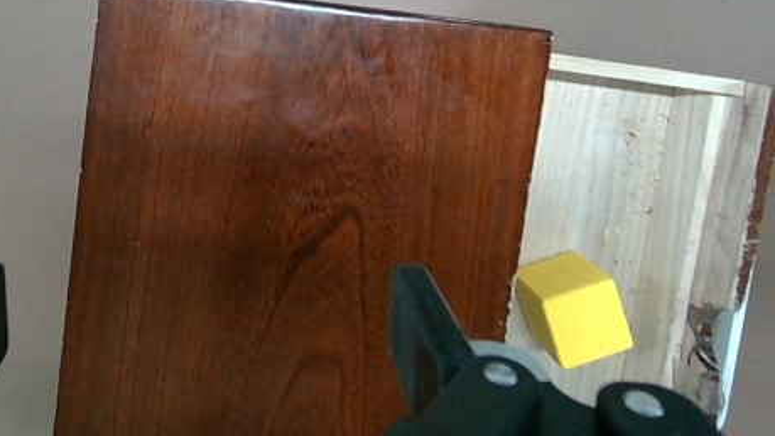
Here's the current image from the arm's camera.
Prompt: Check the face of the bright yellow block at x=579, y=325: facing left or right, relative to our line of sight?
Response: Right.

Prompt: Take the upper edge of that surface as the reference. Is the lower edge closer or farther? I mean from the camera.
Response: Farther.

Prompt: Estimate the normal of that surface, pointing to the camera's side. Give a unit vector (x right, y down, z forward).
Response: (0.21, 0.32, -0.92)

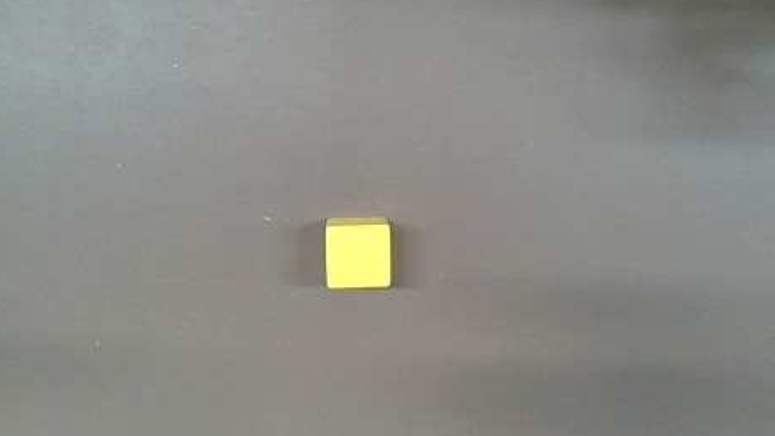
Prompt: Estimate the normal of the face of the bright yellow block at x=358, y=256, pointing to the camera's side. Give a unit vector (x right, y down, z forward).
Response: (0.05, 0.13, -0.99)

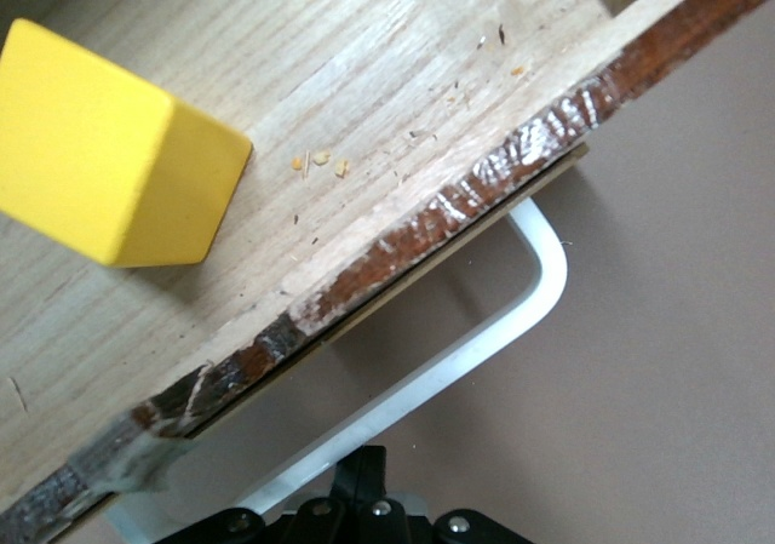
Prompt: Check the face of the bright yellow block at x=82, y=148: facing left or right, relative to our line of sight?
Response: Left.

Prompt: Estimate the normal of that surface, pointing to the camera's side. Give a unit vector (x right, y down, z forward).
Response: (-0.12, 0.05, -0.99)

